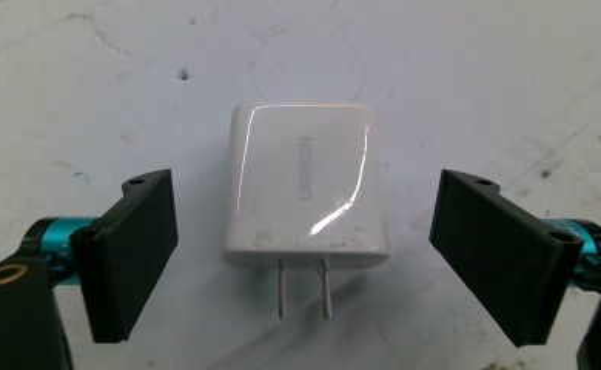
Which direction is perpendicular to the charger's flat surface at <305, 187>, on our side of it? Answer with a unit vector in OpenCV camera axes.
x=0.07, y=-0.38, z=-0.92
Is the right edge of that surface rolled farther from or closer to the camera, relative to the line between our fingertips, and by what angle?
0 deg.
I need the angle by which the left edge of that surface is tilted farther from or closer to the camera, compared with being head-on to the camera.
5 deg closer to the camera.
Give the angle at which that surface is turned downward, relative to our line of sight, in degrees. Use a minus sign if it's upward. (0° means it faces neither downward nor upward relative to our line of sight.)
-22
